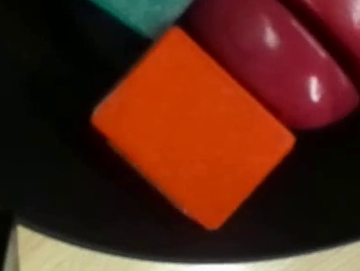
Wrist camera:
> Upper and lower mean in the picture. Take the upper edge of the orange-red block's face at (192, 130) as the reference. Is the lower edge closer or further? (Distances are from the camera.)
Further.
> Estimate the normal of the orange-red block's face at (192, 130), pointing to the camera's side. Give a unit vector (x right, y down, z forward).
[-0.04, 0.25, -0.97]
